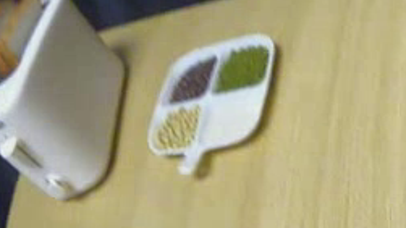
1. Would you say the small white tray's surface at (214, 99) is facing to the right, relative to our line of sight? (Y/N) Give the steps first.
Normal (right, down, forward): x=-0.54, y=-0.61, z=-0.59
Result: N
